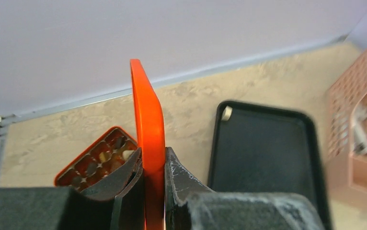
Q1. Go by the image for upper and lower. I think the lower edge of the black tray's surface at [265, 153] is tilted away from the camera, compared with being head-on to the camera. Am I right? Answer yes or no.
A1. no

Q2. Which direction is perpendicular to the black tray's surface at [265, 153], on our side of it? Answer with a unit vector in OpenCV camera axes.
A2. [0.02, -0.55, -0.83]

